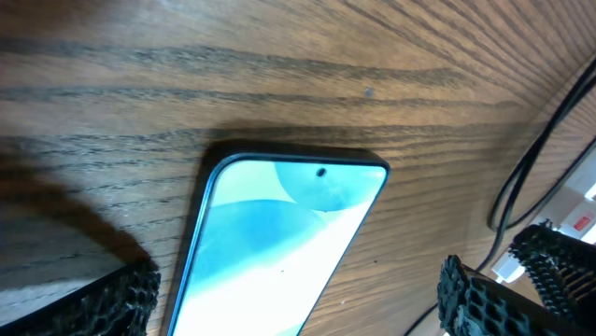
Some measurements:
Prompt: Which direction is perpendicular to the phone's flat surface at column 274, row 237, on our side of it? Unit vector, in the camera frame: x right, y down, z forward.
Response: (0.49, 0.54, -0.69)

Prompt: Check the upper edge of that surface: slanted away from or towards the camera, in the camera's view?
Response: towards the camera

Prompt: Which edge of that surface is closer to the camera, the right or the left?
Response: the left edge

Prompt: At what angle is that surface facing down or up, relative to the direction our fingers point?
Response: 12° down

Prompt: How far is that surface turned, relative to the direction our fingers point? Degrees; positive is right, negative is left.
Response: 30

